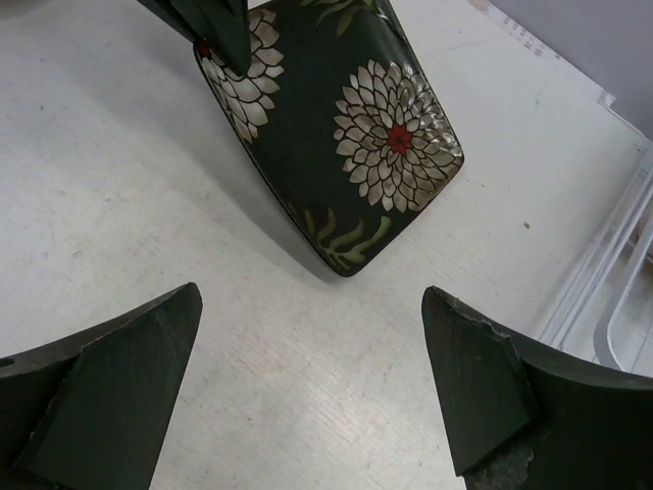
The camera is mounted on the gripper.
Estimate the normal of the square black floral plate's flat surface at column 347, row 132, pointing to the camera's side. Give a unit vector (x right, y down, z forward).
(0.29, 0.00, -0.96)

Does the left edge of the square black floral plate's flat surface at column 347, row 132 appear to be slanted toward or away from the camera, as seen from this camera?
toward

